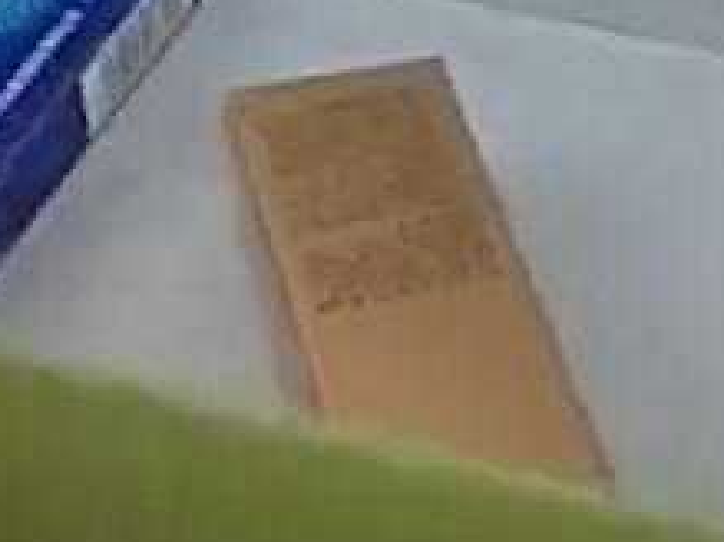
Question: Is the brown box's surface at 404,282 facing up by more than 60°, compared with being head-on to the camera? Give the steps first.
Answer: Normal (right, down, forward): x=-0.07, y=-0.67, z=-0.74
Result: no

